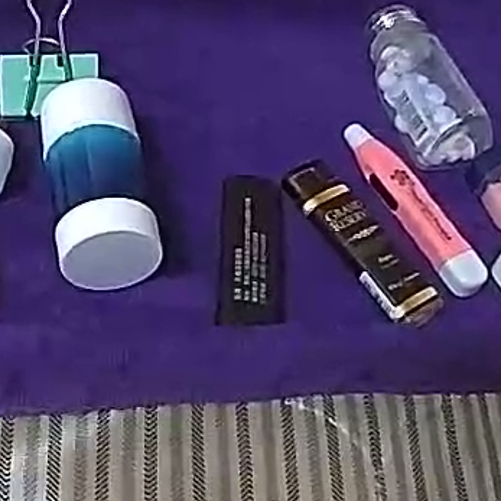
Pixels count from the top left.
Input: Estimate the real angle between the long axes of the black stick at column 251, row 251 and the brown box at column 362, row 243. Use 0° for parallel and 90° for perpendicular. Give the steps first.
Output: Ends: lower column 252, row 325; upper column 250, row 176
Axis, upper to lower (right, down, forward): [0.01, 0.79, -0.62]
Other ends: upper column 297, row 166; lower column 426, row 322
Other axis, lower to upper: [-0.57, -0.72, 0.39]
Result: 36°
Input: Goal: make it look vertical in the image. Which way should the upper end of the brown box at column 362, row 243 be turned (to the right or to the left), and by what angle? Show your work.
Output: Ends: upper column 297, row 166; lower column 426, row 322
Result: turn it to the right by 40°
